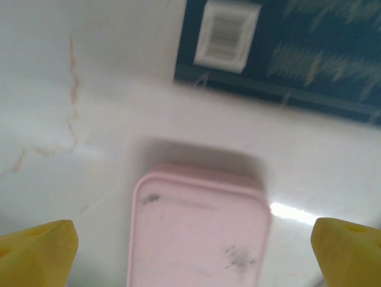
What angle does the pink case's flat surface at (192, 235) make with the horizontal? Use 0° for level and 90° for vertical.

6 deg

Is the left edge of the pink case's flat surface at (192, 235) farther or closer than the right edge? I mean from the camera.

farther

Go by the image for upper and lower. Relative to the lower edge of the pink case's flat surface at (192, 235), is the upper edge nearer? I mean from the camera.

yes

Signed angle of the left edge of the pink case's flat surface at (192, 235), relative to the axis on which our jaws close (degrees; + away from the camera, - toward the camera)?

8

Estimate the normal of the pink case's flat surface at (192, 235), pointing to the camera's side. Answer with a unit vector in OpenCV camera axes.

x=-0.14, y=0.36, z=-0.92

